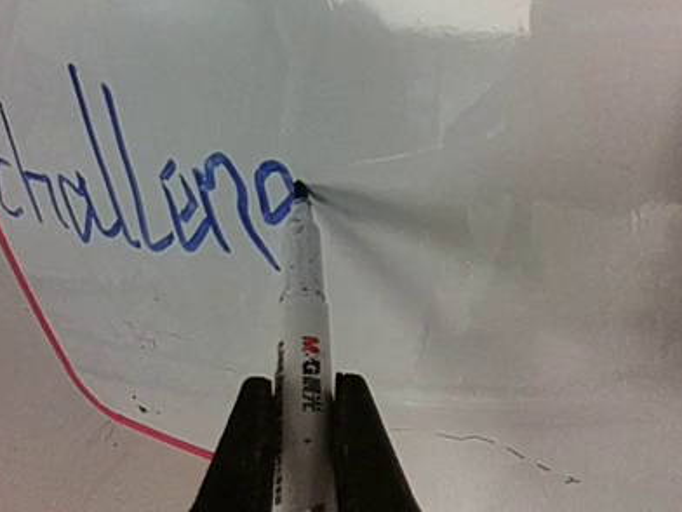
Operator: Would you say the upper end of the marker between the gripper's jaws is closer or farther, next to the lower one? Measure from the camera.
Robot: Farther
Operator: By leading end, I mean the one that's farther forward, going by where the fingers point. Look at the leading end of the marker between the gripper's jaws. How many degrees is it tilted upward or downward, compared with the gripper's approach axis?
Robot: 1° downward
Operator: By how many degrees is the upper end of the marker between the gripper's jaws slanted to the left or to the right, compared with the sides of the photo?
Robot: 1° to the left
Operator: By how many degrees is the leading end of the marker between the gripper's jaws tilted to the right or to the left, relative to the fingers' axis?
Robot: 1° to the left
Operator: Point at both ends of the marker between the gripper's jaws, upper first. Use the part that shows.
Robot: (302,181) and (306,511)
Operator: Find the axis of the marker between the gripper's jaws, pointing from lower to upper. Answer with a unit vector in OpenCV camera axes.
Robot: [-0.06, -0.65, 0.75]
